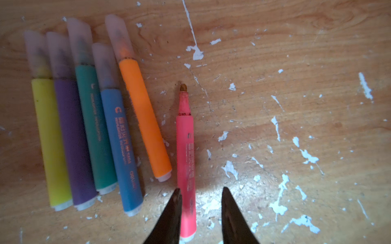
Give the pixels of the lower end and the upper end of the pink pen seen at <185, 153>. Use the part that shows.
<189, 241> and <183, 84>

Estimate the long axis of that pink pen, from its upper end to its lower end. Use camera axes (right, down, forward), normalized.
x=0.05, y=1.00, z=-0.08

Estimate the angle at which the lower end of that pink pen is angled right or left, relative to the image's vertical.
2° right.

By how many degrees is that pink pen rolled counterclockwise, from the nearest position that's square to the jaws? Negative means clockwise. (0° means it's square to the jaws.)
3

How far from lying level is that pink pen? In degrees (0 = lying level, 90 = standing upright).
6°.

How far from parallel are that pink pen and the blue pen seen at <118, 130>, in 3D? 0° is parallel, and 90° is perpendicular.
11°.

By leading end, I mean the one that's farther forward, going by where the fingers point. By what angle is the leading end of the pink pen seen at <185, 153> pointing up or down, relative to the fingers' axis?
57° up.

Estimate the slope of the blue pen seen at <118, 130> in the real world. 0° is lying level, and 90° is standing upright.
1°.

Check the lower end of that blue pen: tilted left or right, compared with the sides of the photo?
Right.

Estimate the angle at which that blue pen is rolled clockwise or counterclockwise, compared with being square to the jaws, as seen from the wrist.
13° counterclockwise.

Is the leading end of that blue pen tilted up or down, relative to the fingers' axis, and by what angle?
63° up.

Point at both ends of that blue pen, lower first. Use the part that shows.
<135, 214> and <101, 43>

